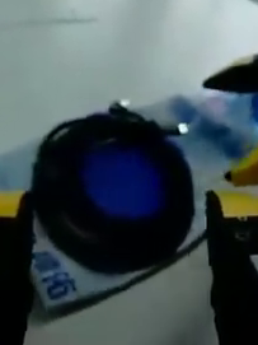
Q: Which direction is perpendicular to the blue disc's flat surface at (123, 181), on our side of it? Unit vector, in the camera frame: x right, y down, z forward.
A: x=0.28, y=-0.63, z=-0.72
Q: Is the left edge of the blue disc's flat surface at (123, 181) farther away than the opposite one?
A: no
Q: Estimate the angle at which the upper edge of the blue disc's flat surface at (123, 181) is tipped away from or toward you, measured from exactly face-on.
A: away from me by 39 degrees
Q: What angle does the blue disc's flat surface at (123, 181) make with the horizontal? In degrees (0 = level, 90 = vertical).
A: 1 degree
